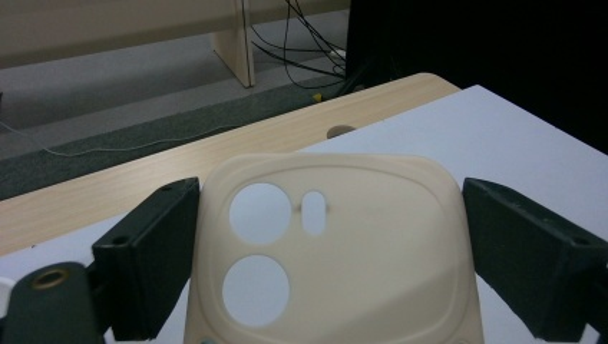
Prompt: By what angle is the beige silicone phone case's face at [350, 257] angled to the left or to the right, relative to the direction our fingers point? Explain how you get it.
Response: Normal (right, down, forward): x=-0.03, y=-0.22, z=-0.97
Fingers: x=0.00, y=-0.30, z=0.95
Result: 2° left.

